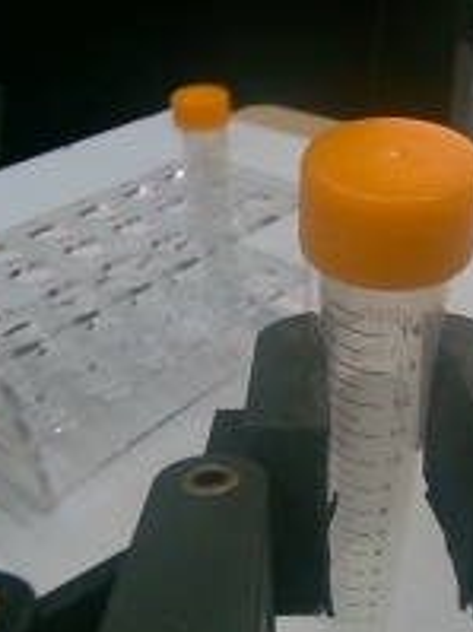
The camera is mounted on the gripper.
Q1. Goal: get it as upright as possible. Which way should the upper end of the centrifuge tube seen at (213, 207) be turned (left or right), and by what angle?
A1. Turn it 1 deg right

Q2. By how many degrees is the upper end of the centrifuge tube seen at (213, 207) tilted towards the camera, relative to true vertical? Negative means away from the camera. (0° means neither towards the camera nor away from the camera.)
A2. -2

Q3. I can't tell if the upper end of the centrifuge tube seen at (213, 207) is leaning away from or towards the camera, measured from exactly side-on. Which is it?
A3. Towards

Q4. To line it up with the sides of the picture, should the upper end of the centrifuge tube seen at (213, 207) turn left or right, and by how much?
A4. Turn it 7 deg right

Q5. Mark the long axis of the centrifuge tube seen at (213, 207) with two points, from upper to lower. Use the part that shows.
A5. (198, 86) and (228, 319)

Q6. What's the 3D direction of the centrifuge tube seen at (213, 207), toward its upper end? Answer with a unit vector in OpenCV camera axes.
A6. (-0.10, -0.85, -0.51)

